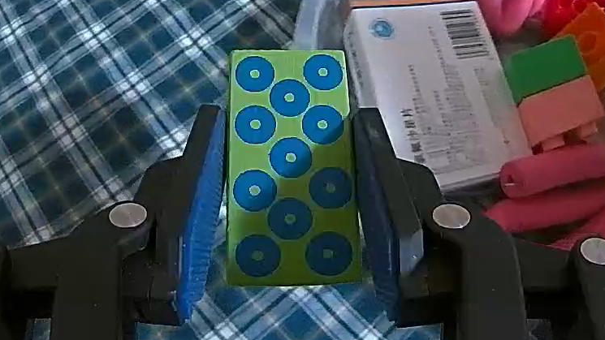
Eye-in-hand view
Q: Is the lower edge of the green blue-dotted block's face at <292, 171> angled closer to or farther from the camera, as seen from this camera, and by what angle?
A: Closer by 10°
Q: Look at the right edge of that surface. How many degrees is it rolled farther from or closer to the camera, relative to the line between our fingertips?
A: Farther by 1°
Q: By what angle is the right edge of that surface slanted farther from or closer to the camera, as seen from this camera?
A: Farther by 3°
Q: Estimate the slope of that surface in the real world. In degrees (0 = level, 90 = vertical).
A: 11°
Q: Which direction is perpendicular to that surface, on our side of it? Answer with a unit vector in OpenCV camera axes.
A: (0.07, -0.18, -0.98)
